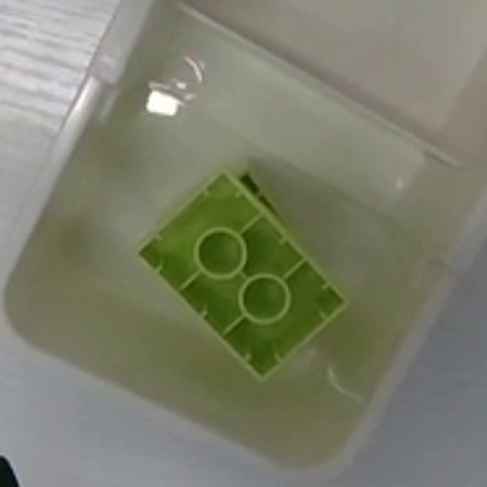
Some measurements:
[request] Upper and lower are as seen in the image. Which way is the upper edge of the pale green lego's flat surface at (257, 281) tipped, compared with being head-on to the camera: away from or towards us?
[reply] towards us
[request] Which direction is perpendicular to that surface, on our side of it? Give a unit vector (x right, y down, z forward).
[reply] x=-0.03, y=0.17, z=-0.98
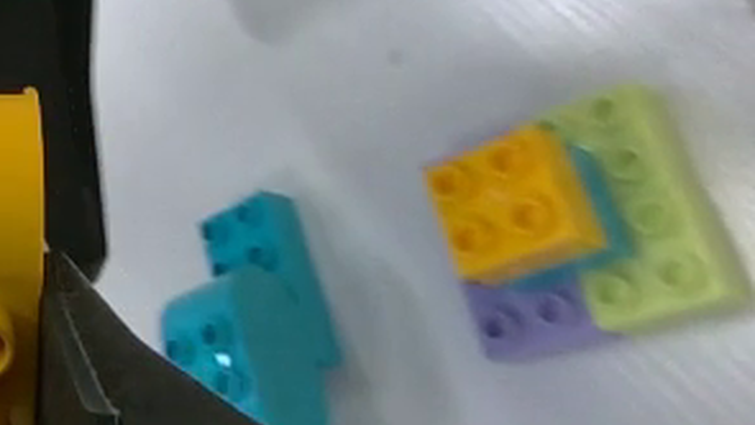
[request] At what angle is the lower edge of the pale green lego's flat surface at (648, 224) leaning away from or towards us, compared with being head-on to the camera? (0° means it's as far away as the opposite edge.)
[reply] 6 deg towards us
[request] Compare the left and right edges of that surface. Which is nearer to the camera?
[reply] the right edge
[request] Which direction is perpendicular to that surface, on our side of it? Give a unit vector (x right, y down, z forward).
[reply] x=-0.45, y=-0.10, z=-0.89
